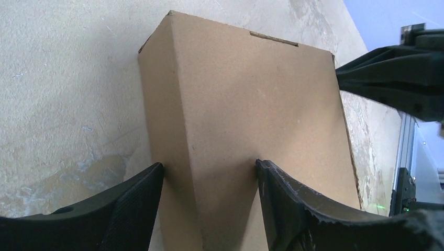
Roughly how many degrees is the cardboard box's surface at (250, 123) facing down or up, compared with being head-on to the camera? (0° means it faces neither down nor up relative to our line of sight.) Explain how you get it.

Normal (right, down, forward): [0.57, -0.16, -0.81]
Result: up by 13°

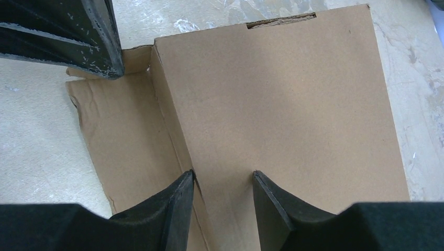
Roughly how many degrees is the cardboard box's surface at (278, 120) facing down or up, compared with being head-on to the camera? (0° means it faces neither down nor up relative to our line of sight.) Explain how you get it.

Normal (right, down, forward): [0.30, -0.01, -0.95]
Result: up by 2°

